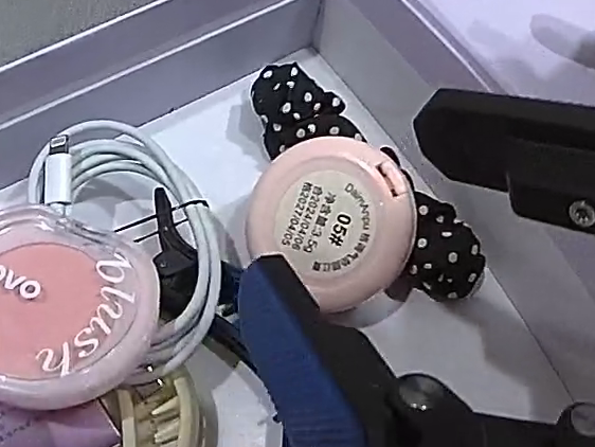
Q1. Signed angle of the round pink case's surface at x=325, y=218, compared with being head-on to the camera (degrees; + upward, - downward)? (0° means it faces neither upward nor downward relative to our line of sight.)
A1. 2

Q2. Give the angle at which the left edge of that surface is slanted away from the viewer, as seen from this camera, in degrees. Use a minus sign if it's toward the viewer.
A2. 10

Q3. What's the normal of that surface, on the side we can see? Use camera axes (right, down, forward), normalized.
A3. (-0.22, -0.03, -0.98)

